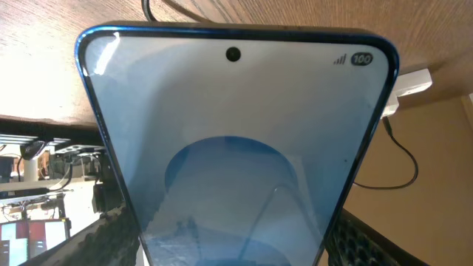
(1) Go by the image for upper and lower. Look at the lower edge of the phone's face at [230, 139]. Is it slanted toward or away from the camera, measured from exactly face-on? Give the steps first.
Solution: Normal (right, down, forward): (-0.06, 0.54, -0.84)
Result: Away from the camera
